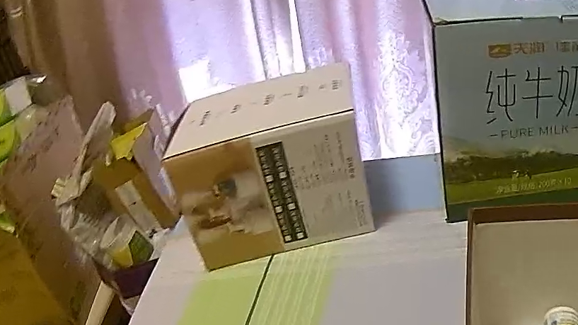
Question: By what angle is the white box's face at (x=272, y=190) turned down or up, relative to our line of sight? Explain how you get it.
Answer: Normal (right, down, forward): [-0.03, 0.48, -0.88]
Result: 32 deg down

